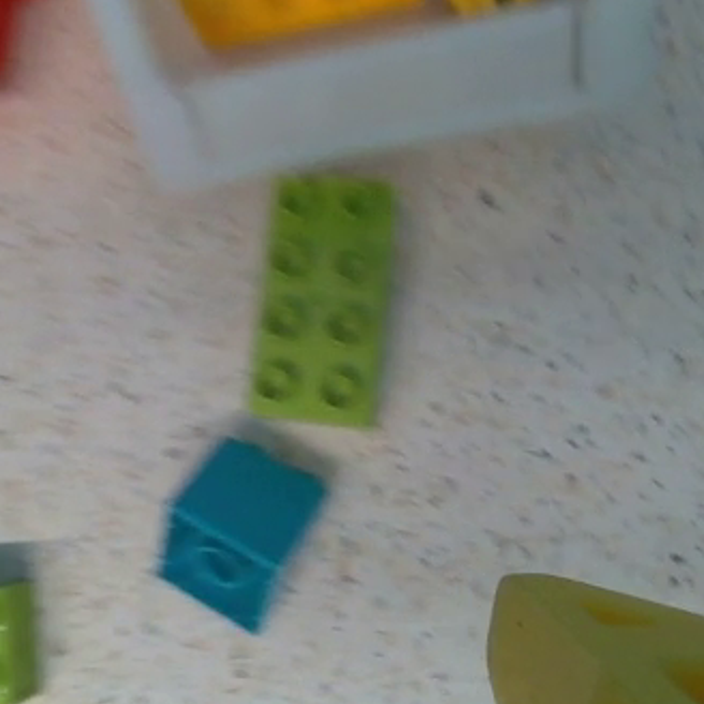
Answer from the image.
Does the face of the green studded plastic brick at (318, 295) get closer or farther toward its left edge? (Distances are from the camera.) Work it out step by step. Normal (right, down, forward): (-0.14, -0.12, -0.98)
Result: farther
